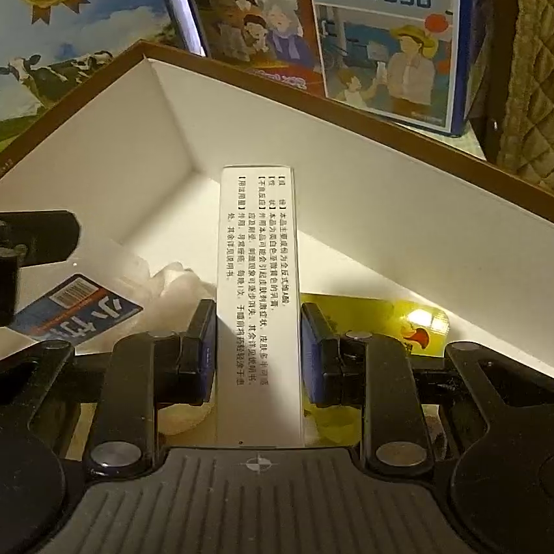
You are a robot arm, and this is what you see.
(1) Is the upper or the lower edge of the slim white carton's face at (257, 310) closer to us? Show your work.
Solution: Normal (right, down, forward): [0.00, -0.32, -0.95]
Result: the lower edge
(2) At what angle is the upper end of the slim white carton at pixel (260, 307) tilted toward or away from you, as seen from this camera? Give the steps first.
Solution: Ends: upper (260, 165); lower (260, 447)
Axis, lower to upper (right, down, forward): [-0.01, -0.95, 0.32]
Result: 17° away from me
